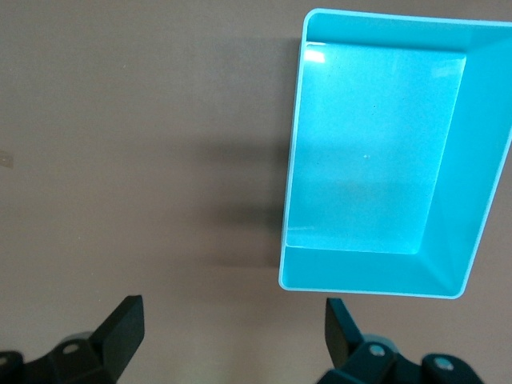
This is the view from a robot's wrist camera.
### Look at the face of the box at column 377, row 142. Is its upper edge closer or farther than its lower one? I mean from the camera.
Closer.

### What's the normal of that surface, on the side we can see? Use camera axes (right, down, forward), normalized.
[-0.01, 0.29, -0.96]

